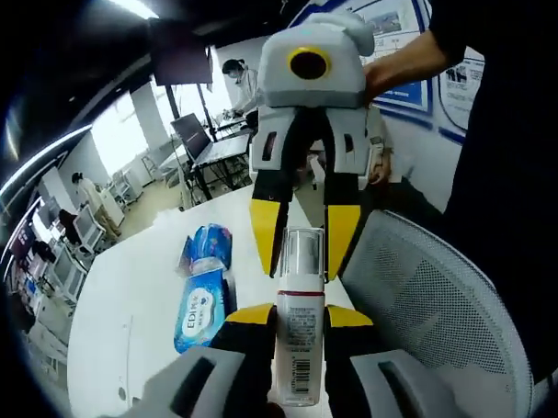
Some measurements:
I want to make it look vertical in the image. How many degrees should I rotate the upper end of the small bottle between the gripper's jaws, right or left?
turn it left by 1 deg
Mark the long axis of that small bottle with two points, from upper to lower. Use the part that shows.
(301, 228) and (299, 405)
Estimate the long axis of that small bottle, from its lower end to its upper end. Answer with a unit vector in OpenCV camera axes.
x=0.07, y=-0.83, z=0.55
